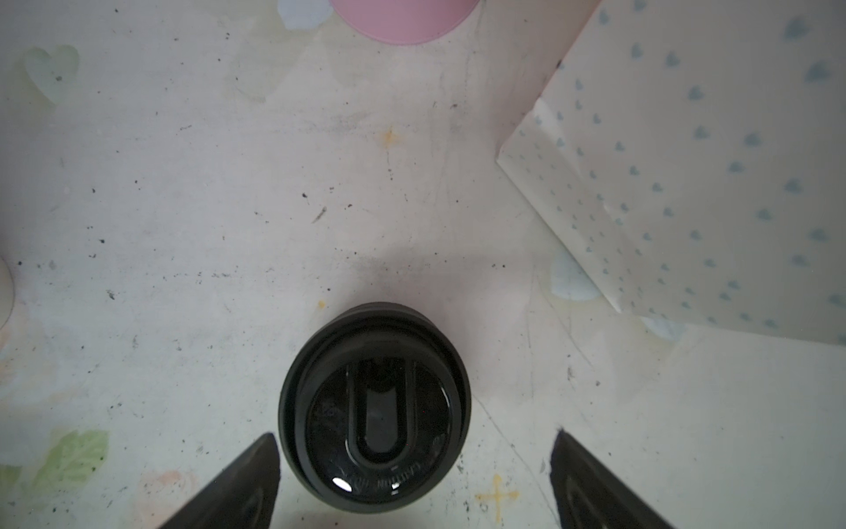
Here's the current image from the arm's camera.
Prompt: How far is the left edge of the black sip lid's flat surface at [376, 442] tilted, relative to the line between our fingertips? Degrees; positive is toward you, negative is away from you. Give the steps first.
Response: Normal (right, down, forward): x=0.00, y=0.00, z=-1.00
Line between the fingertips: x=1.00, y=0.00, z=0.04
Result: -2

